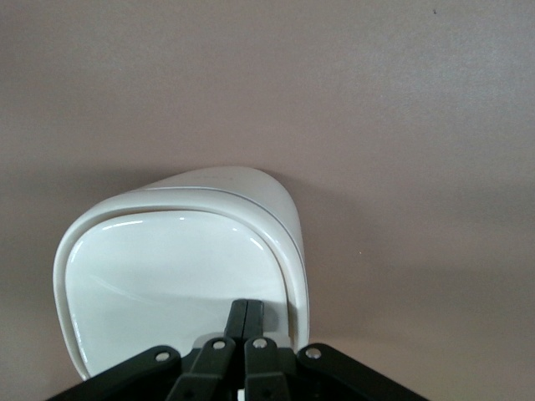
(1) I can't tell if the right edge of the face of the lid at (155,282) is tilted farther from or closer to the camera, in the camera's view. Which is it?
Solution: Closer.
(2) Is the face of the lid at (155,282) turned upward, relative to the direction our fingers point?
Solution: No.
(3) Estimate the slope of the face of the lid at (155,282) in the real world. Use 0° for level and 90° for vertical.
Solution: 5 degrees.
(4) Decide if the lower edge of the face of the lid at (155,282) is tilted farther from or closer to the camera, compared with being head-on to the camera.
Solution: Farther.
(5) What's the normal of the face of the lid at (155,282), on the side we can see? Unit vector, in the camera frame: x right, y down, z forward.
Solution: (-0.13, 0.31, -0.94)
